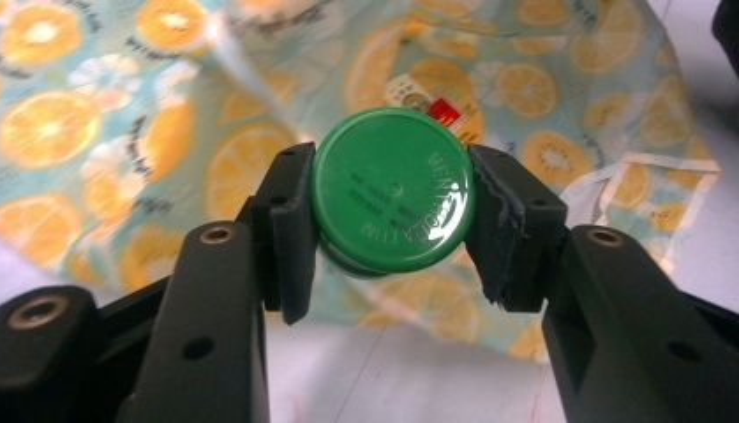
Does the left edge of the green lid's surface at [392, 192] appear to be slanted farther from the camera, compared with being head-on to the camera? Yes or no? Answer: No.
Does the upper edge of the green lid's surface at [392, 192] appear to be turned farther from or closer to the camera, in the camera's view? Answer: Farther from the camera.
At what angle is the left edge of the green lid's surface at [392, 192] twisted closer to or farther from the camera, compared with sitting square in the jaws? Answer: 5 deg closer to the camera.
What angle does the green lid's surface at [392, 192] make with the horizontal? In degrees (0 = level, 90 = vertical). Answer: 10 deg.
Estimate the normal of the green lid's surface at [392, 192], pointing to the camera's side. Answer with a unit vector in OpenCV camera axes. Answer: [0.10, -0.17, -0.98]
